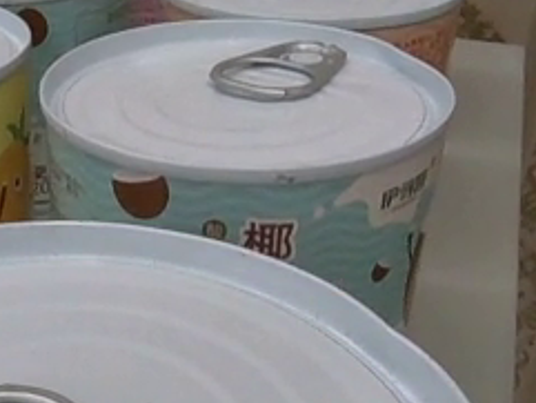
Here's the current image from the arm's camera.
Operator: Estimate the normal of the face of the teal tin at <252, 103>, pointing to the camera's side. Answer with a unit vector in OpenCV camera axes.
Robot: x=0.06, y=-0.89, z=-0.46
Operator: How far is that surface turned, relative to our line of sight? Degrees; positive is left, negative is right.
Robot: -6
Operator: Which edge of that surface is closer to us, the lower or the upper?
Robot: the lower edge
